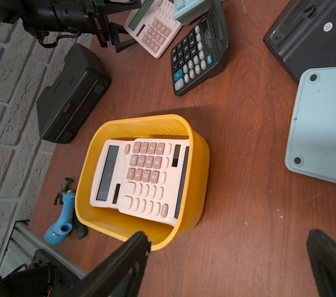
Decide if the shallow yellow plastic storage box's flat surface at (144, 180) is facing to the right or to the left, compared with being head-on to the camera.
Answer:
Left
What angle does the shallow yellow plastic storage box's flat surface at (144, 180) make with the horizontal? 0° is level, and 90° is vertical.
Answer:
6 degrees
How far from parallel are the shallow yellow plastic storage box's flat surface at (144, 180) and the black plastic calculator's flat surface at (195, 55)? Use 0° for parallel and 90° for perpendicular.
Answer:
14 degrees
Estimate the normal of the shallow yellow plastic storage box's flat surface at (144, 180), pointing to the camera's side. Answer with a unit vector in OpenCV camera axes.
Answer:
[-0.62, -0.24, -0.75]
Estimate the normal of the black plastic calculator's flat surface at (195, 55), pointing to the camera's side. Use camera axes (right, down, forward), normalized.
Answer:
[-0.79, -0.19, -0.58]
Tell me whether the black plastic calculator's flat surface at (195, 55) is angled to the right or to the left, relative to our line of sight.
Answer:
Left
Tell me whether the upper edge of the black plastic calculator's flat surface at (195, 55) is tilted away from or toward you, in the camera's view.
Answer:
Away
